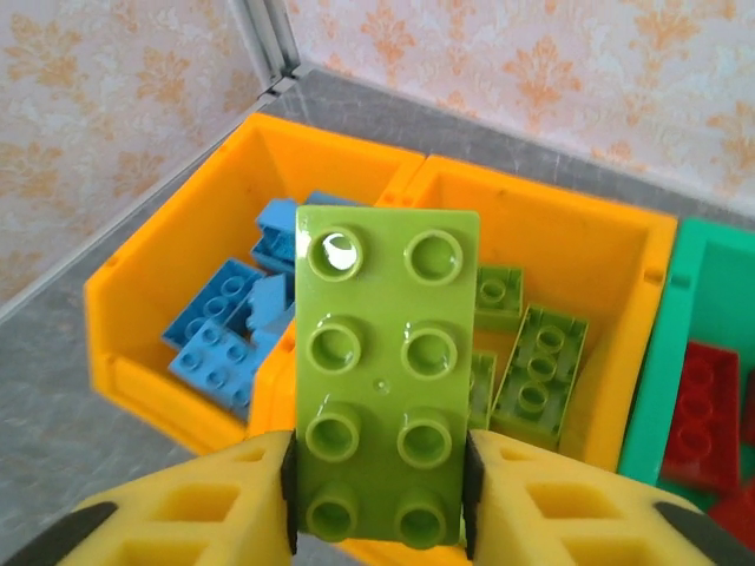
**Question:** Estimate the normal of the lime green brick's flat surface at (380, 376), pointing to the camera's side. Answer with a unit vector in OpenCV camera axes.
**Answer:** (-0.07, 0.10, -0.99)

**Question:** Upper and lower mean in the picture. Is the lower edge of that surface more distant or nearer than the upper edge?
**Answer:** More distant

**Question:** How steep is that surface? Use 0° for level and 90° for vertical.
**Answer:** 40 degrees

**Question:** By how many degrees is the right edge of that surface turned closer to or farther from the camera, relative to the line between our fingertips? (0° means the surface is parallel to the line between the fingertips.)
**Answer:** Closer by 3 degrees

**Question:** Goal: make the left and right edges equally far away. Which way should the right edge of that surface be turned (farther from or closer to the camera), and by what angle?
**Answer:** Turn it farther from the camera by 4 degrees

